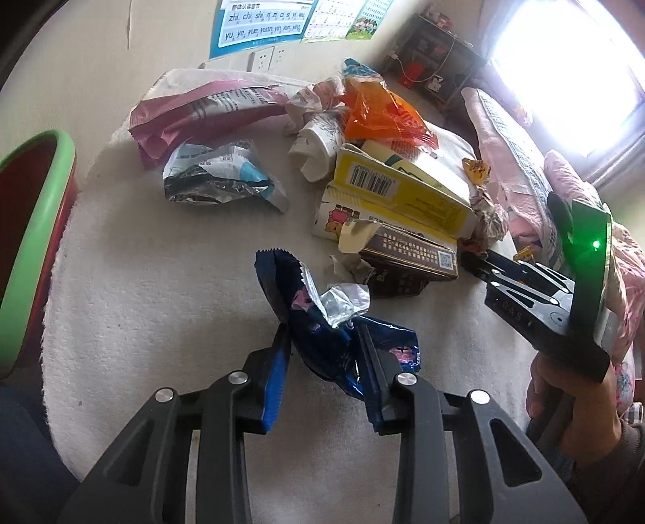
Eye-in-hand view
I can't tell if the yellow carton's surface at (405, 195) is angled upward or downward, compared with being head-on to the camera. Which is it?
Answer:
Downward.
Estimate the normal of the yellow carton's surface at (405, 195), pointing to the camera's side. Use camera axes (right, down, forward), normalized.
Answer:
[0.01, 0.49, -0.87]
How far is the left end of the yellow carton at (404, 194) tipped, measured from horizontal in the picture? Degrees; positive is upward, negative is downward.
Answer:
25
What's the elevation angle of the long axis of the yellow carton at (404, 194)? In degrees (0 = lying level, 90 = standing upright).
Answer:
3 degrees.
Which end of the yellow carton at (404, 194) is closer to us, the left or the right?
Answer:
The left end.
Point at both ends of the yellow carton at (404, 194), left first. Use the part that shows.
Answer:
(333, 165) and (473, 230)
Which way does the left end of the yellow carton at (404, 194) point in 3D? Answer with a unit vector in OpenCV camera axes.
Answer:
[-0.94, -0.29, -0.18]
